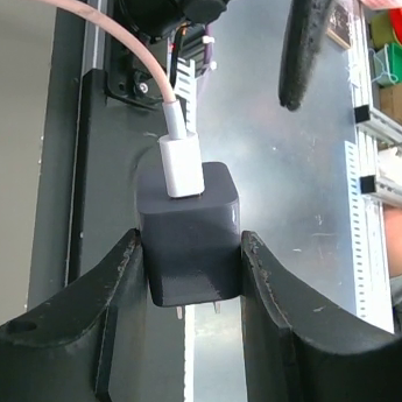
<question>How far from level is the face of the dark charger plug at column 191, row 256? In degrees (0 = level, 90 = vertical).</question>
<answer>55°</answer>
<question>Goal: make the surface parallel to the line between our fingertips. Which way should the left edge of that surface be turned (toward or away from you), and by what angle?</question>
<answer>turn it 6° away from me</answer>
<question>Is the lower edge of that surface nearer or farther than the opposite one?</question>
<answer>farther</answer>
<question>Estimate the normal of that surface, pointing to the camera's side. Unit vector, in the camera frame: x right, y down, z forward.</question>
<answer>x=0.10, y=0.51, z=-0.85</answer>
